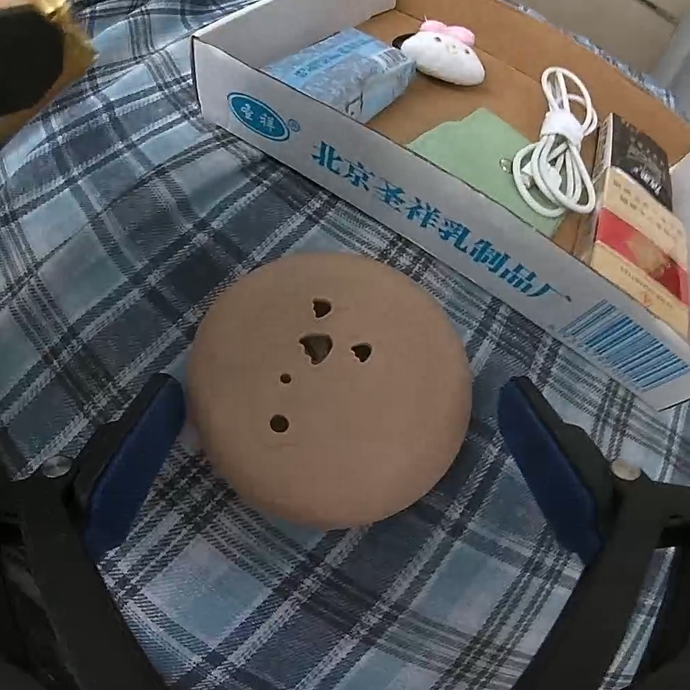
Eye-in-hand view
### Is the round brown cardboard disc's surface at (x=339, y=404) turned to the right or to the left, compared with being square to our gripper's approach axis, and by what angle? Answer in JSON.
{"direction": "right", "degrees": 4}

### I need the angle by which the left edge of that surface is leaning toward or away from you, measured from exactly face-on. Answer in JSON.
{"direction": "toward", "degrees": 3}

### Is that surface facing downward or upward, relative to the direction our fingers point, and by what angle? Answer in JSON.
{"direction": "up", "degrees": 45}

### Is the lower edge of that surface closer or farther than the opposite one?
Closer

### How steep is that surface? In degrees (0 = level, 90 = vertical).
5°

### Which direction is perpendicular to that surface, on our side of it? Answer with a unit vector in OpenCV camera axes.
x=0.07, y=-0.33, z=-0.94

